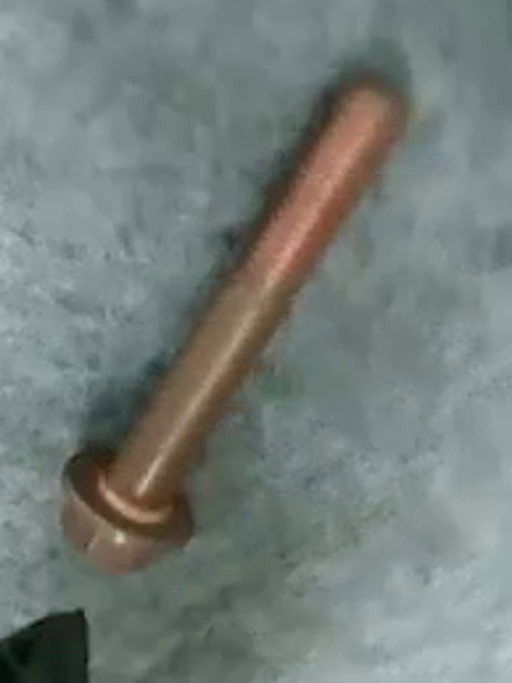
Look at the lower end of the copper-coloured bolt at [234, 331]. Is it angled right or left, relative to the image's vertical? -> left
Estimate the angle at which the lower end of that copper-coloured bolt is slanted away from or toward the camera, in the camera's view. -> 23 degrees away
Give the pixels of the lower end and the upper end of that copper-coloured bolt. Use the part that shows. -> [90, 562] and [386, 87]
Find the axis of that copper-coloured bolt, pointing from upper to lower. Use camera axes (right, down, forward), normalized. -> (-0.50, 0.78, 0.38)
